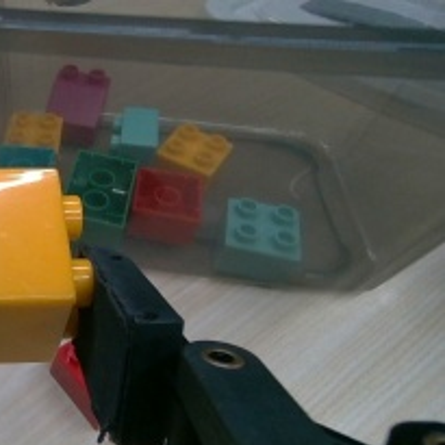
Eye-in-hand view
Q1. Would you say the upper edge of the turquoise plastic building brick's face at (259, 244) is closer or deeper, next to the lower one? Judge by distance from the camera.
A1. Closer.

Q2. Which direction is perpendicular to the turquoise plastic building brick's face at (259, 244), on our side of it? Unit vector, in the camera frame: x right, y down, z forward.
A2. [0.05, 0.79, -0.61]

